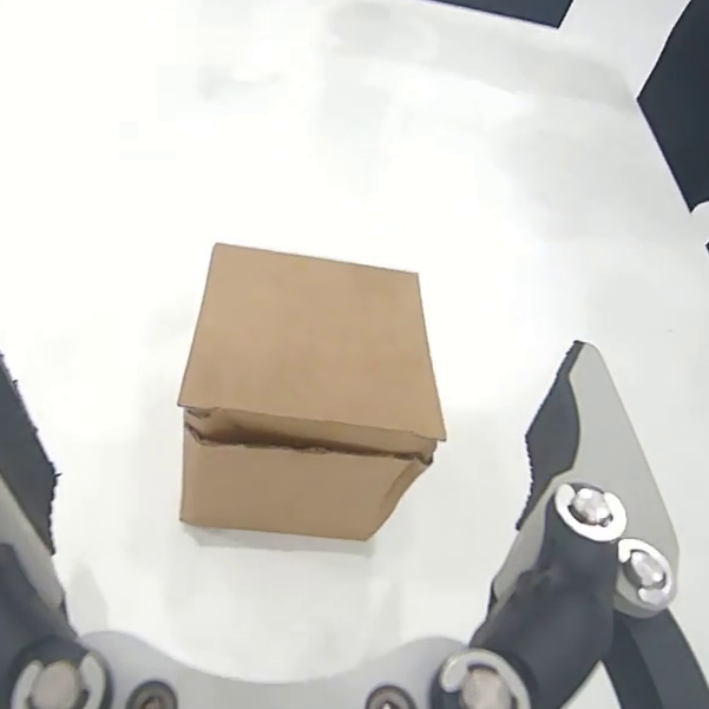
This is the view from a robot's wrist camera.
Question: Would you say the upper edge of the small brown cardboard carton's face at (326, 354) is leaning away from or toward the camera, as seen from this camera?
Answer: Away from the camera

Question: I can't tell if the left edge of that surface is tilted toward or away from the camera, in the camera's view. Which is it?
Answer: Toward the camera

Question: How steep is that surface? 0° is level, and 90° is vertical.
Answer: 4 degrees

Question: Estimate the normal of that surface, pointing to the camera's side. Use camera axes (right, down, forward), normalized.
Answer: x=0.25, y=-0.61, z=-0.76

